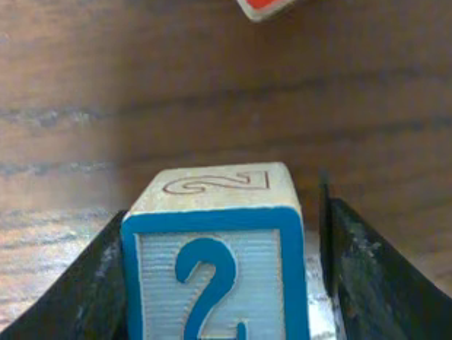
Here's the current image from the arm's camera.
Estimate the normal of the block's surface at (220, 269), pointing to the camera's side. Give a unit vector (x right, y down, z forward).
(-0.02, 0.18, -0.98)
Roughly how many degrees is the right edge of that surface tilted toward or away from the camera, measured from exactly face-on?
2° toward the camera.
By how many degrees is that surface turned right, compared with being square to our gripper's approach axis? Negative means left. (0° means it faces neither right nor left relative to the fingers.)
-2
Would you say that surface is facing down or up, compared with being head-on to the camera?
Down.
